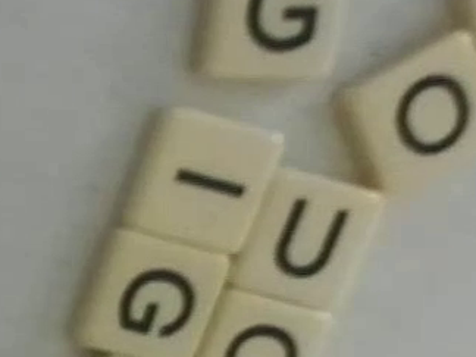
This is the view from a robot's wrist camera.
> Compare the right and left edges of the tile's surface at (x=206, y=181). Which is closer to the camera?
Left.
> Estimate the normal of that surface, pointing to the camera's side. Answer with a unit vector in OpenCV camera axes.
(0.49, 0.10, -0.86)
